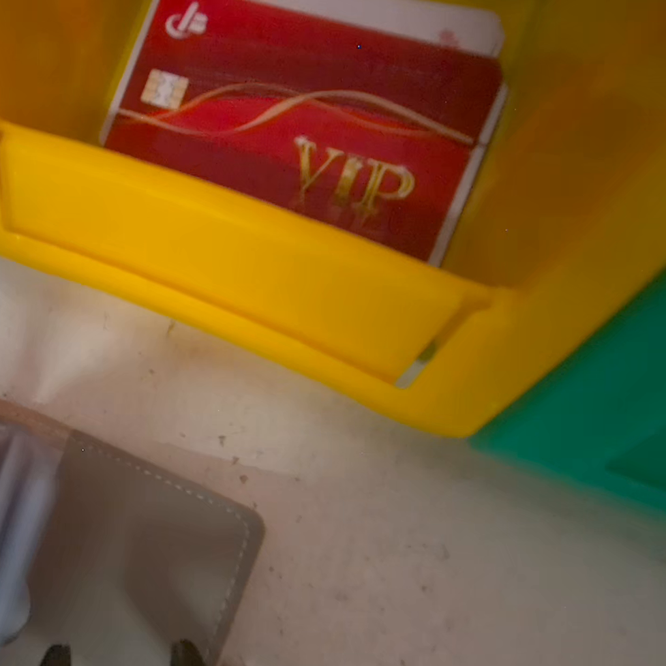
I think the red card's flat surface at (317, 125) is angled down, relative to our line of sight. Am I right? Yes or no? no
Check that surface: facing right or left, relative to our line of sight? right
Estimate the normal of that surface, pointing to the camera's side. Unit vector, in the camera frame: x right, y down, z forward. [0.23, -0.21, -0.95]
